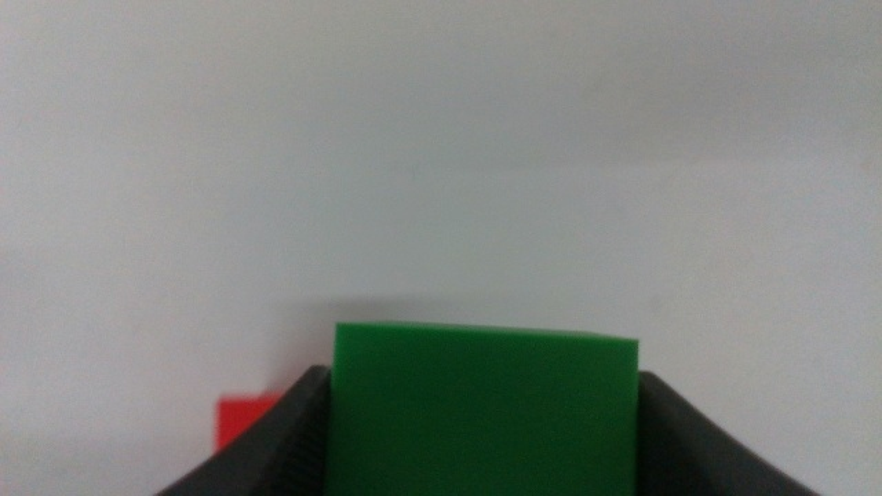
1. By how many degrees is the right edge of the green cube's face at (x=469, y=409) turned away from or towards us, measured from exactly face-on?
Away by 2°
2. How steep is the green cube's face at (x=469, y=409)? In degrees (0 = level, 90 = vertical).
5°
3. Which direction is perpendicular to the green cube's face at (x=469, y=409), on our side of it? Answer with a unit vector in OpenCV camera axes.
(-0.01, -0.20, -0.98)
